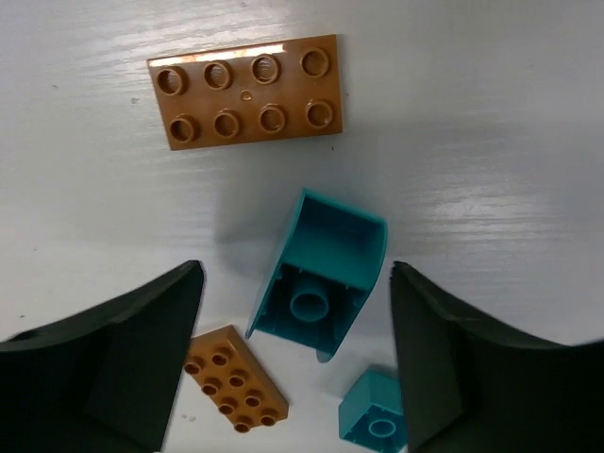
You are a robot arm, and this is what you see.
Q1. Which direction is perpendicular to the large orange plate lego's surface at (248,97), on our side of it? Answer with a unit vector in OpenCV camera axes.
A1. (-0.04, 0.45, -0.89)

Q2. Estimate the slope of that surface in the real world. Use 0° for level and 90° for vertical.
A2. 1°

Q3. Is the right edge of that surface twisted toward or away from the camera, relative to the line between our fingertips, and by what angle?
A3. 2° toward

